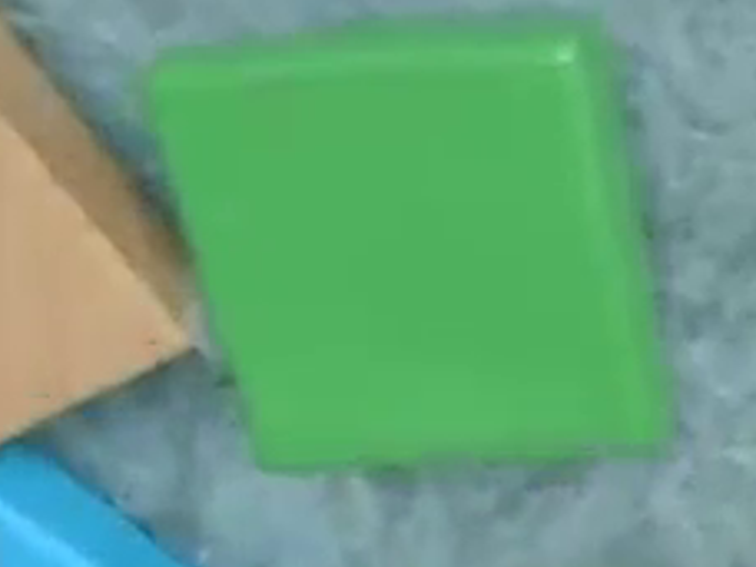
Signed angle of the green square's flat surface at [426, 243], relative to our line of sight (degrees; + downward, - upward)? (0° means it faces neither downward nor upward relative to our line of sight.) 22
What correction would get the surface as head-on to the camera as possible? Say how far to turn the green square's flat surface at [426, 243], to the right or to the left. Turn it 22 degrees to the right.
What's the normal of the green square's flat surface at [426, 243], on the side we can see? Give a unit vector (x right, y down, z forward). (-0.37, 0.38, -0.85)
